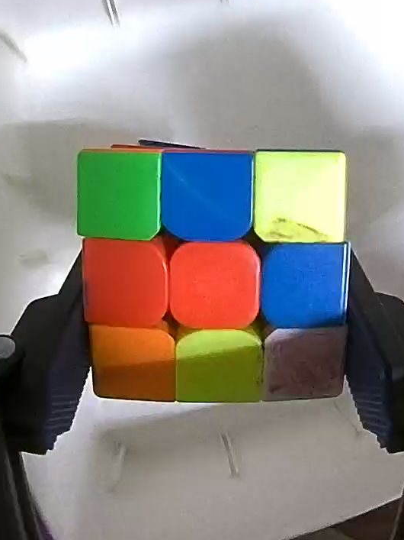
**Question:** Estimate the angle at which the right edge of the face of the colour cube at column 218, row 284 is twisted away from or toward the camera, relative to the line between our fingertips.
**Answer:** 0 deg.

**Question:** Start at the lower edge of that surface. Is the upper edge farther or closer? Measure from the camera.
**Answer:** Closer.

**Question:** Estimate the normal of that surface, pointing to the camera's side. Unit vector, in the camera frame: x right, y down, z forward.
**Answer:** x=-0.01, y=0.27, z=-0.96

